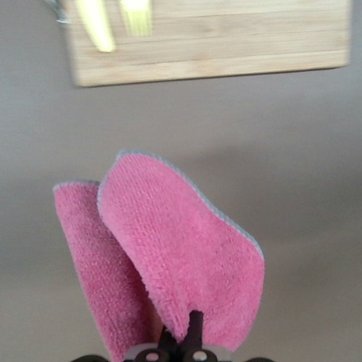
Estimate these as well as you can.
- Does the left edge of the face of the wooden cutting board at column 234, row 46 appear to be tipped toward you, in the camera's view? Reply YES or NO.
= YES
